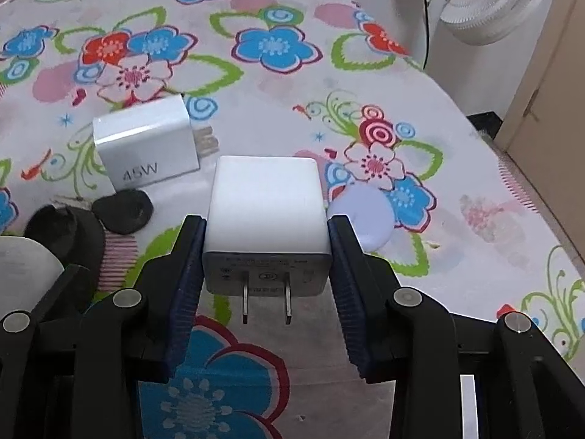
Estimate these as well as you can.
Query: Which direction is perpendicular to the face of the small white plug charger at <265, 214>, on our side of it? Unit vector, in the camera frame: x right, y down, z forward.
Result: x=0.07, y=-0.62, z=-0.78
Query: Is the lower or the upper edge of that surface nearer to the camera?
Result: the lower edge
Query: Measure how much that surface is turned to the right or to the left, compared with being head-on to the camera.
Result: 1° to the right
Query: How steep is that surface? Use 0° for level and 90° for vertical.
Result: 6°
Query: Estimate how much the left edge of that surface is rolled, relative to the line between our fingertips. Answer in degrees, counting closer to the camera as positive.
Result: 1
